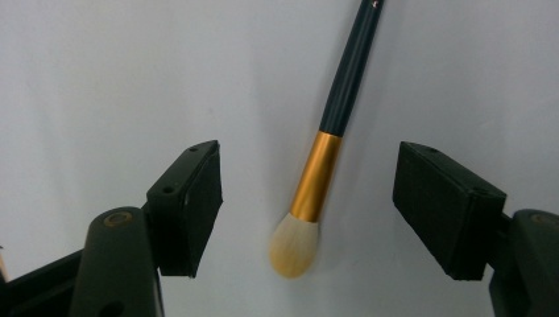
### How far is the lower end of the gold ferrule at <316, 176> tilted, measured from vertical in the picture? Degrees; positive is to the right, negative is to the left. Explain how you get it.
Ends: lower <301, 219>; upper <331, 134>
Result: -20

